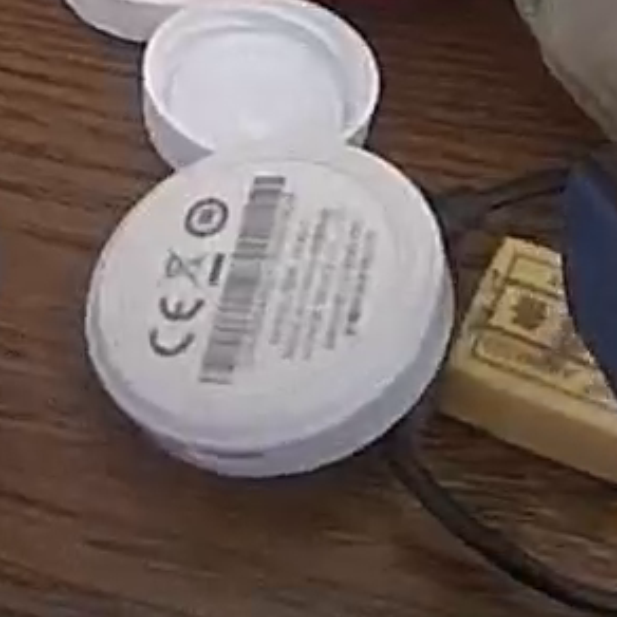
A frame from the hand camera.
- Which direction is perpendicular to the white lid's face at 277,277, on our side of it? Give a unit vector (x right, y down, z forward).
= (-0.18, 0.16, -0.97)
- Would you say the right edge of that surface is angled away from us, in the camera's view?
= No.
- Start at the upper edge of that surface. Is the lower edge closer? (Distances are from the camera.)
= No.
